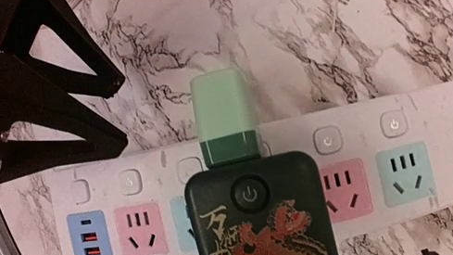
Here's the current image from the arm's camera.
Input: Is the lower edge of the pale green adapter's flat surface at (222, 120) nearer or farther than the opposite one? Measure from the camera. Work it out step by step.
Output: Normal (right, down, forward): [-0.20, -0.15, -0.97]
Result: Nearer
